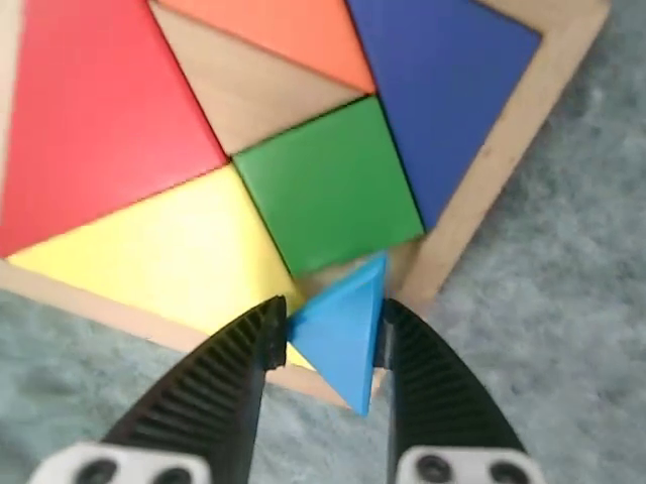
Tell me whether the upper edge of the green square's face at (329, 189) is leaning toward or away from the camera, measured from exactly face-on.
toward the camera
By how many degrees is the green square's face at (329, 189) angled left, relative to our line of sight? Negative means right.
4
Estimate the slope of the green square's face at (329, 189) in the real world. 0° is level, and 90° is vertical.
4°
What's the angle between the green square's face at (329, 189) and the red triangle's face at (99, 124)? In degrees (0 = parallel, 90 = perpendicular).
1°
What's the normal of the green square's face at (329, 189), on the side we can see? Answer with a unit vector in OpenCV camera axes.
[-0.08, 0.43, -0.90]
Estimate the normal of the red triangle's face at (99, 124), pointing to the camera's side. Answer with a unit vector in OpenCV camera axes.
[-0.07, 0.44, -0.90]
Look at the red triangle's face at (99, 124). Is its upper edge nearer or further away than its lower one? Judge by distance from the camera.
nearer
